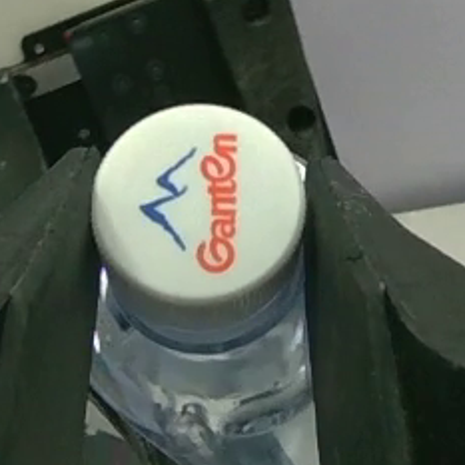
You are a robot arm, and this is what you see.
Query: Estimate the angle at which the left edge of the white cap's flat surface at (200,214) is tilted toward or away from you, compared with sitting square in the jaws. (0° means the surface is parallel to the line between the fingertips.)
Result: away by 3°
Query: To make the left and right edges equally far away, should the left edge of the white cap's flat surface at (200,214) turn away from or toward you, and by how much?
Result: turn it toward me by 4°
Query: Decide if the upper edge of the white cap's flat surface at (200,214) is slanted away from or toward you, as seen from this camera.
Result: away
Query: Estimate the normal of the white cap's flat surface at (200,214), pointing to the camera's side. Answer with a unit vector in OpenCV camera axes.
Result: (-0.03, -0.38, -0.92)
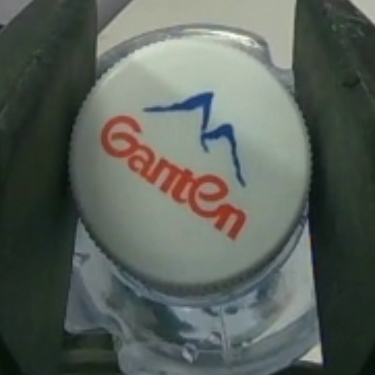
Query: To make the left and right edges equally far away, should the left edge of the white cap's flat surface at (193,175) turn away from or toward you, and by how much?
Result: turn it toward me by 2°
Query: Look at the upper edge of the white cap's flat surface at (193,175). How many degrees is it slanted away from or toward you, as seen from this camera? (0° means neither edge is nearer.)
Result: away by 4°
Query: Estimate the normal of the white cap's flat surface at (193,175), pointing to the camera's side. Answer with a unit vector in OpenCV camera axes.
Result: (-0.04, -0.06, -1.00)
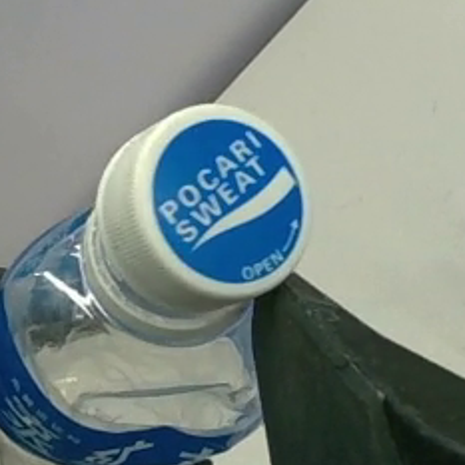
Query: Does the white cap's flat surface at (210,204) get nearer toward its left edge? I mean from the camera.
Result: yes
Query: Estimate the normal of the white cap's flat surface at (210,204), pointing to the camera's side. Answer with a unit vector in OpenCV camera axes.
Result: (0.34, -0.21, -0.92)
